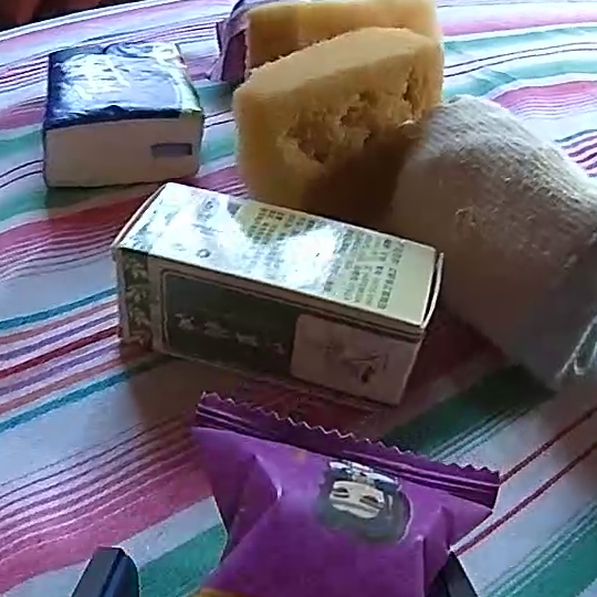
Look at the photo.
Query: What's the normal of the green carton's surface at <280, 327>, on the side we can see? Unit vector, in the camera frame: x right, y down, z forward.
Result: x=-0.27, y=0.56, z=-0.79
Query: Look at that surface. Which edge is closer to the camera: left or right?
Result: the right edge
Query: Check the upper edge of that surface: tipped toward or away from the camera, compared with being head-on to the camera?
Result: toward the camera
